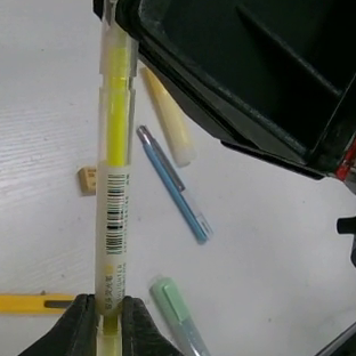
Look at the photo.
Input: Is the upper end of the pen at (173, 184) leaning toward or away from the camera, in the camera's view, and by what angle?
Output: toward by 4°
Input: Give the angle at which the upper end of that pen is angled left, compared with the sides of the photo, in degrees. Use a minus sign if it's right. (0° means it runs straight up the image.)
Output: 31
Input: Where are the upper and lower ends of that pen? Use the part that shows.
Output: (139, 126) and (207, 240)
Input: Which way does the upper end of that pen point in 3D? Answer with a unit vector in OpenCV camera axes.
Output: x=-0.52, y=-0.85, z=-0.07
